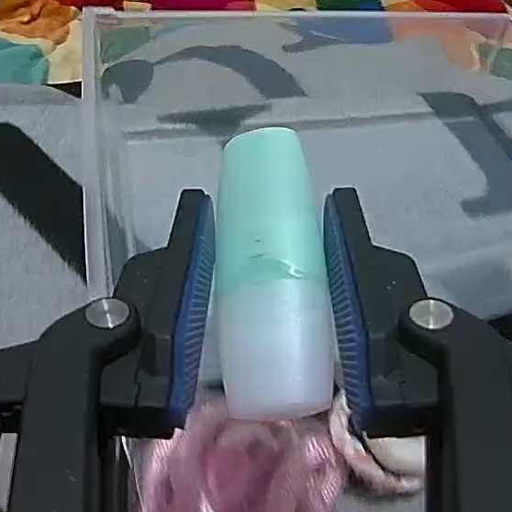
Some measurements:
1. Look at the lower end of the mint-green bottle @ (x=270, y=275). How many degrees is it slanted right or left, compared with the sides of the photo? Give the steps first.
Ends: lower (x=281, y=421); upper (x=260, y=128)
Result: 4° right.
